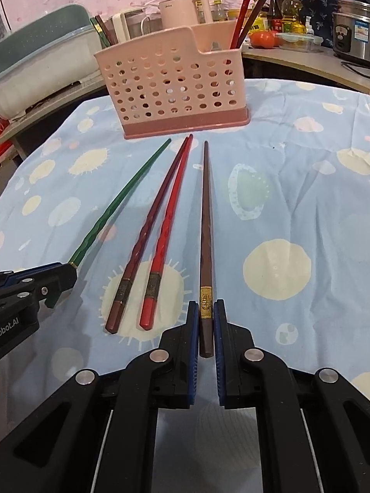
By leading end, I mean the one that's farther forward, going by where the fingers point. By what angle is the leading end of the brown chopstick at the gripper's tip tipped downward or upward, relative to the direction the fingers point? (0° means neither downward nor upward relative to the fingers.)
30 deg upward
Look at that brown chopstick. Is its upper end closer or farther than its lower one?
farther
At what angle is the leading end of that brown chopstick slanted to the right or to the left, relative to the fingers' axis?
0 deg
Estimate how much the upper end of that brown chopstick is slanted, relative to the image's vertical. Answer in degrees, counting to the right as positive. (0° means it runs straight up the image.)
0
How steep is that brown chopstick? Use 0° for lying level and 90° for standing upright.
10 deg
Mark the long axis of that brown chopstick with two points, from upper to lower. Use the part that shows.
206,141 and 206,358
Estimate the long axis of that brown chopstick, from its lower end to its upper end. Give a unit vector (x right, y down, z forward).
x=0.06, y=-0.70, z=0.71
